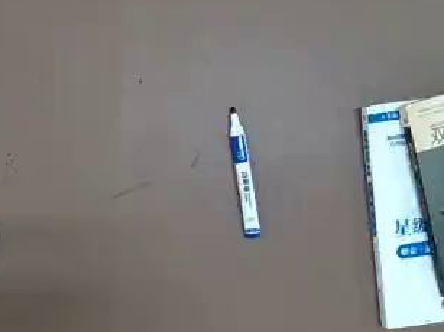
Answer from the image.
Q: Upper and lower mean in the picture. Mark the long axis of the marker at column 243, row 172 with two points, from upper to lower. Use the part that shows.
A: column 232, row 107 and column 254, row 237
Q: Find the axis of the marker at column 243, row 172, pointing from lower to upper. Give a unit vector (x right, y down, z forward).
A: x=-0.17, y=-0.98, z=-0.04
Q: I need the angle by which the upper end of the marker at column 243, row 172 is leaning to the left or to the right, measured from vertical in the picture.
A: 10° left.
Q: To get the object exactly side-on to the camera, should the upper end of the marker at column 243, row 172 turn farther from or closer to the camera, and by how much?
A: Turn it 3° farther from the camera.
